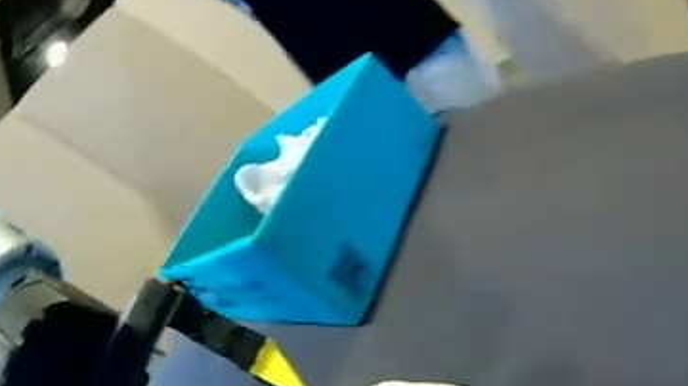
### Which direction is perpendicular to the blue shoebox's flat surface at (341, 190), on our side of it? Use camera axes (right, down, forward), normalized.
x=0.63, y=-0.22, z=-0.74

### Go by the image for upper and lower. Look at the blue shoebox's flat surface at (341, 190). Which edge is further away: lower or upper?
Upper.

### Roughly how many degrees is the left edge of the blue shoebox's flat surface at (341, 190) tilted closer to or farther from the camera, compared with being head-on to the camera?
Closer by 40 degrees.

